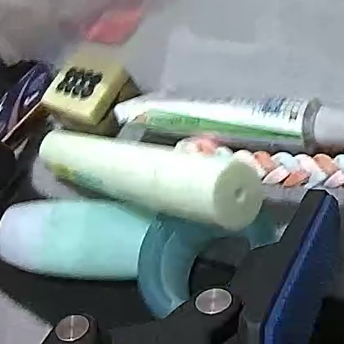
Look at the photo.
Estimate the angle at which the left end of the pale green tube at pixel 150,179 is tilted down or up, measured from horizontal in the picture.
14 degrees up
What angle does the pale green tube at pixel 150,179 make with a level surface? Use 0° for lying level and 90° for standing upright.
13 degrees
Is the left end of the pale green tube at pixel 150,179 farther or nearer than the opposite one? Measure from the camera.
farther
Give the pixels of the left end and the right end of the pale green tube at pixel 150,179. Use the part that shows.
40,147 and 263,204
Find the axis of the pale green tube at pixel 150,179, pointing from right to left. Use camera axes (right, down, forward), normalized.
[-0.62, -0.11, 0.78]
